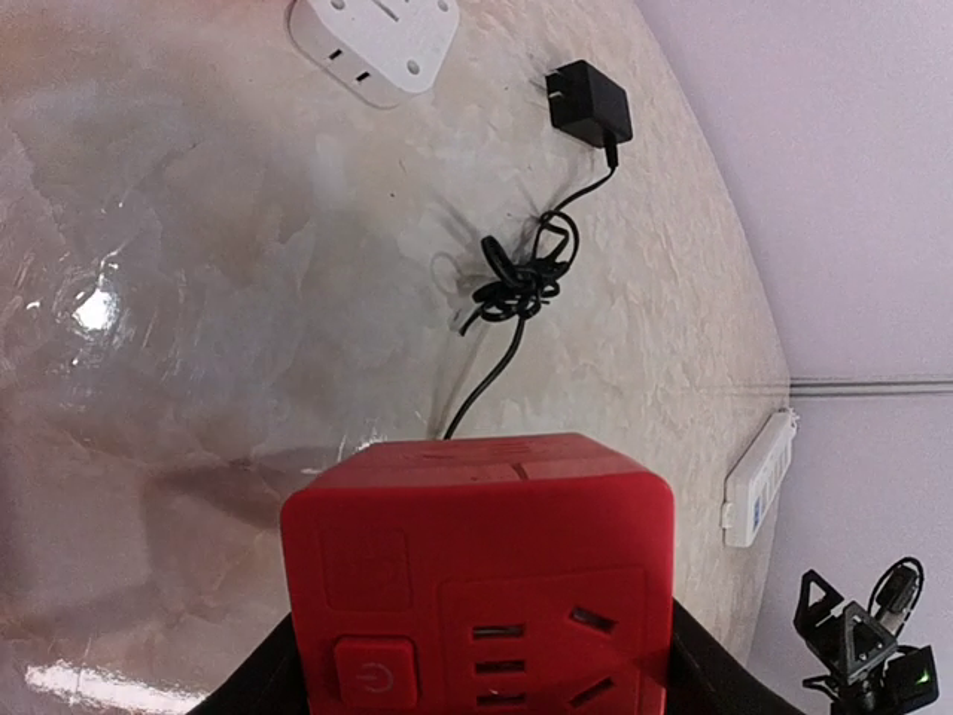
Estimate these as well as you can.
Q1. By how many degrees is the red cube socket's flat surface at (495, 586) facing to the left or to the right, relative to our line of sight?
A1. 4° to the right

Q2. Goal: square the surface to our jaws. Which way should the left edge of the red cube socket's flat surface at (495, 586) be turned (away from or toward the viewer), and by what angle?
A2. turn it 3° away from the viewer

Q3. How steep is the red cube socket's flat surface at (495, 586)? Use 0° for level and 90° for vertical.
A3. 46°

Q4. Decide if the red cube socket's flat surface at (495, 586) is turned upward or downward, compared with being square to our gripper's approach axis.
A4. upward

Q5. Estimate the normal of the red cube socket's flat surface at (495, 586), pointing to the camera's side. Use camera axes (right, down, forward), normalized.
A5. x=0.04, y=-0.08, z=-1.00

